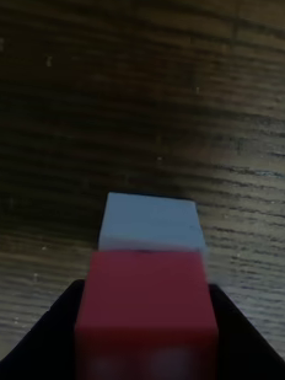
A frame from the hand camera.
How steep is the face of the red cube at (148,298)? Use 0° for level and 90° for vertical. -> 87°
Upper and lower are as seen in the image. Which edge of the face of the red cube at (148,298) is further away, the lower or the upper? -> upper
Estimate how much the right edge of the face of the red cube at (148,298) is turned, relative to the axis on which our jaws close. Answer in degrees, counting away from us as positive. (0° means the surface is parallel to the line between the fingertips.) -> 3
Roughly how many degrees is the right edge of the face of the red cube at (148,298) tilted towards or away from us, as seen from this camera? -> away by 5°
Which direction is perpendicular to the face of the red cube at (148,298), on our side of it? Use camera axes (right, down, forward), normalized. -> (0.05, -0.90, -0.43)
